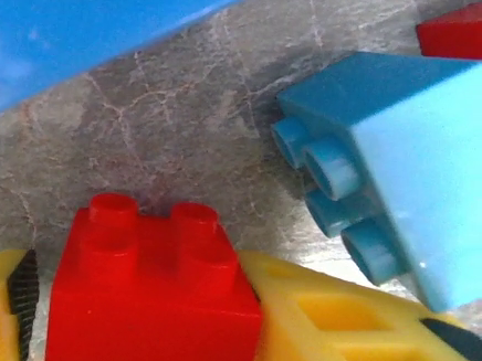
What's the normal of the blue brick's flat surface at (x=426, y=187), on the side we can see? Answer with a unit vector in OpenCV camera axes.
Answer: x=0.21, y=0.33, z=-0.92
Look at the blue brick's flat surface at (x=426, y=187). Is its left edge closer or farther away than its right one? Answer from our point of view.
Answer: closer
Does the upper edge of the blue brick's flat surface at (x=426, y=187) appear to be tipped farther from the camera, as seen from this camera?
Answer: no
